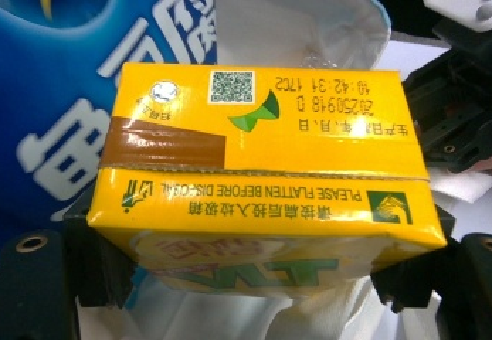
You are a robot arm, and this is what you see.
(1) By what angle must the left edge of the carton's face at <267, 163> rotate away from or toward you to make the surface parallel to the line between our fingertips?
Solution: turn it toward me by 1 deg
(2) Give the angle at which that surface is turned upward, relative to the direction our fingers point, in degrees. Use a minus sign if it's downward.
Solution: 40
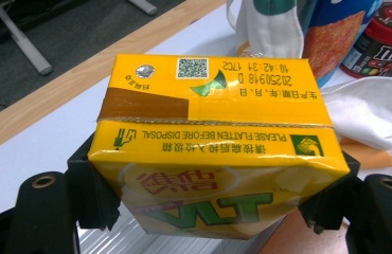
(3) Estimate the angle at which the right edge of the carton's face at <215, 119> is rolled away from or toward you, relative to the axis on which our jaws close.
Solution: toward me by 1 deg
